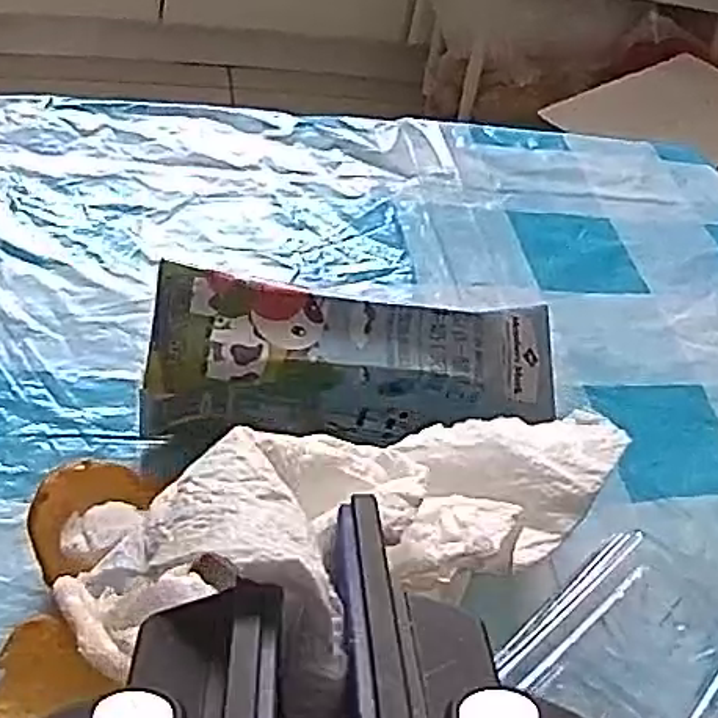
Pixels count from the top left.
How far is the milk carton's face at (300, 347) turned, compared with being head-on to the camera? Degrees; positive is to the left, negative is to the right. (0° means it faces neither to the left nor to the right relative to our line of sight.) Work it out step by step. Normal (right, down, forward): [0.15, -0.32, -0.94]
Result: -6
